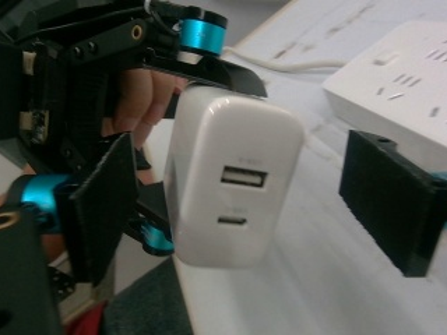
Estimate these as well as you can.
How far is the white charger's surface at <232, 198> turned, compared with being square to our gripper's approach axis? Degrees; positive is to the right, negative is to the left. 5
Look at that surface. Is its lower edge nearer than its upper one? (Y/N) N
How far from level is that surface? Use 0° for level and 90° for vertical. 75 deg.
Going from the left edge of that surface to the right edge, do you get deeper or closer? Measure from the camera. Deeper.
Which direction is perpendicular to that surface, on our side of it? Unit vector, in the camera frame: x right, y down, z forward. [0.11, 0.29, -0.95]
